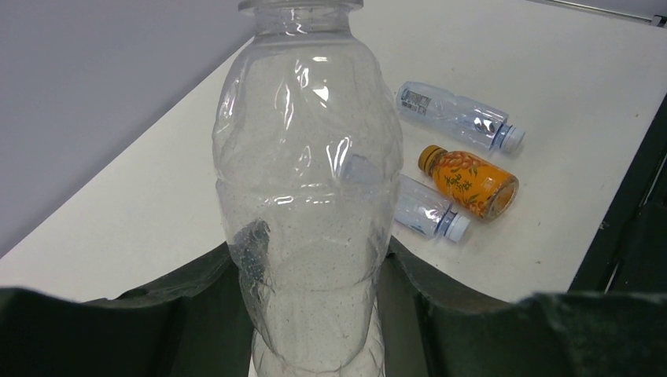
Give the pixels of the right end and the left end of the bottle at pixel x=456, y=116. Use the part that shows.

x=520, y=142 and x=397, y=92

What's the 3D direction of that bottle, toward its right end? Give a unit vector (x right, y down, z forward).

x=0.82, y=0.45, z=-0.34

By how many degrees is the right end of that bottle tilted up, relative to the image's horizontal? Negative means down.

-22

